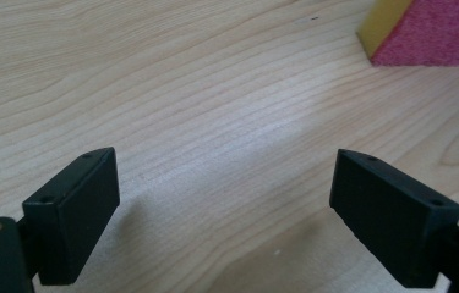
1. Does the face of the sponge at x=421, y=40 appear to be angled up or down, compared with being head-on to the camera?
down
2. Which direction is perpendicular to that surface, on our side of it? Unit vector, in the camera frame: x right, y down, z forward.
(0.01, 0.90, -0.43)
